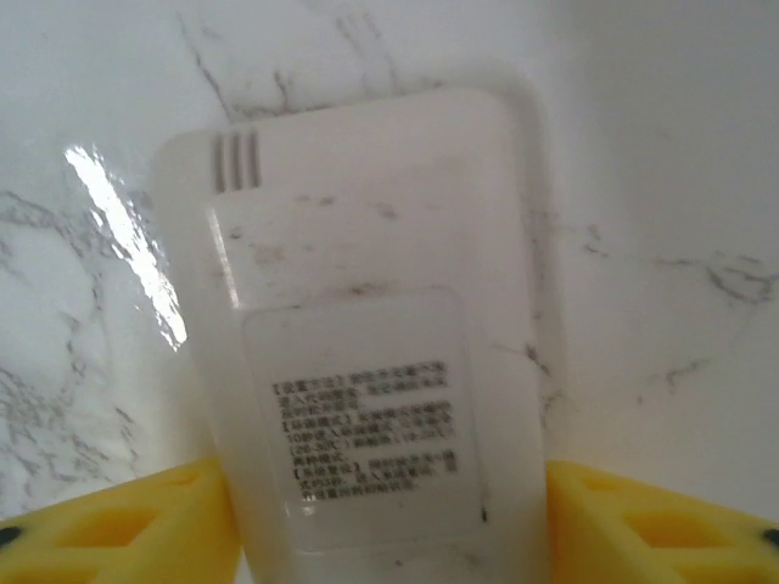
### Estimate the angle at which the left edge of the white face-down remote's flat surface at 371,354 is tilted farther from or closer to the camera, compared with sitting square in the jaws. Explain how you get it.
Normal (right, down, forward): [0.03, 0.23, -0.97]
Line between the fingertips: [1.00, 0.00, -0.01]
Result: 2° closer to the camera.

